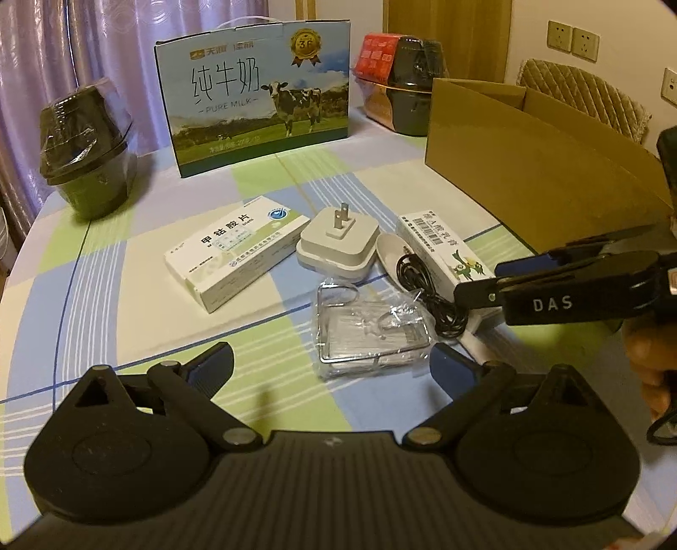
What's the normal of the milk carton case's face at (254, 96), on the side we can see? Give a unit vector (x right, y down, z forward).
(0.47, 0.63, -0.62)
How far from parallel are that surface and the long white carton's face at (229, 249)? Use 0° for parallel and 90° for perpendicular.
89°
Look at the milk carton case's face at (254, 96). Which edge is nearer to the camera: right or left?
Left
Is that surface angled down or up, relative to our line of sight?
Down
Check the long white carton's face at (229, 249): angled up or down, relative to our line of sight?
Up
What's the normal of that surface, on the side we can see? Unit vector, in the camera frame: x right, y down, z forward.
(0.02, -0.69, -0.72)
